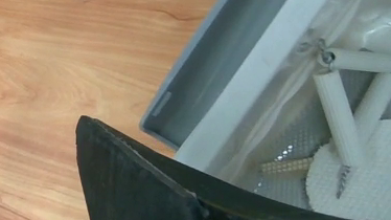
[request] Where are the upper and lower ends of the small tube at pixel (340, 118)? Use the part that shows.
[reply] (325, 72) and (355, 165)
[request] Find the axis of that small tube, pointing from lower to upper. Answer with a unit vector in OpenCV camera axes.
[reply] (-0.28, -0.84, -0.46)
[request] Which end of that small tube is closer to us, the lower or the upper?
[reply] upper
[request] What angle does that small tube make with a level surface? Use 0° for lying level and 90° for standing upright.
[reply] 34°
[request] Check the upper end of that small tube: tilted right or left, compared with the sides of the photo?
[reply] left
